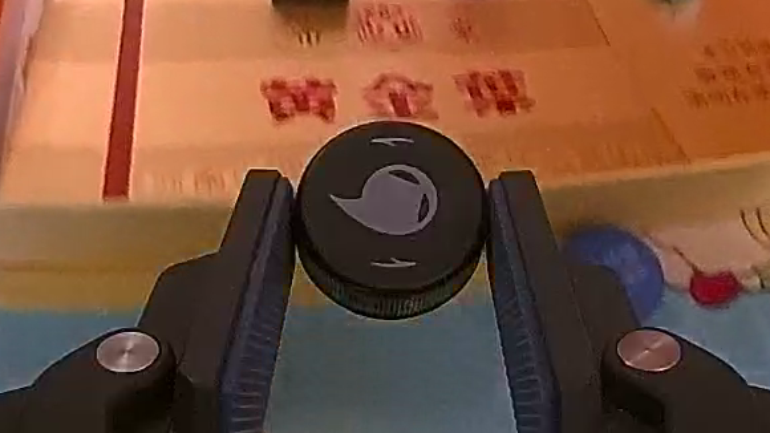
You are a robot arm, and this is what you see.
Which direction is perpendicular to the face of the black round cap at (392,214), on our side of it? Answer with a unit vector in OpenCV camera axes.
x=-0.01, y=-0.33, z=-0.94
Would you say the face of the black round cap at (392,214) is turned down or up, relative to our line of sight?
up
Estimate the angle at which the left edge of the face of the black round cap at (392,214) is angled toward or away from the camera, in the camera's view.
0°
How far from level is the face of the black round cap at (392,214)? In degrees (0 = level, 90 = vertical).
12°
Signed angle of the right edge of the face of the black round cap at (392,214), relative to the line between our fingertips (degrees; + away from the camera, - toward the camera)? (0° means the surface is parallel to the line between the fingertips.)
-1
